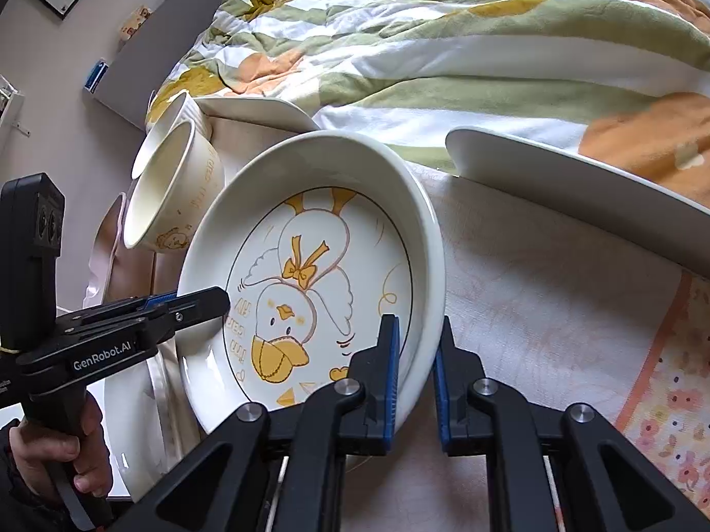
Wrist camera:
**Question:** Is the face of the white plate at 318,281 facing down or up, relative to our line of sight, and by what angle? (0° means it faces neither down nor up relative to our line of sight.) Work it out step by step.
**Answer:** Normal (right, down, forward): (-0.51, -0.25, -0.82)
Result: 16° up

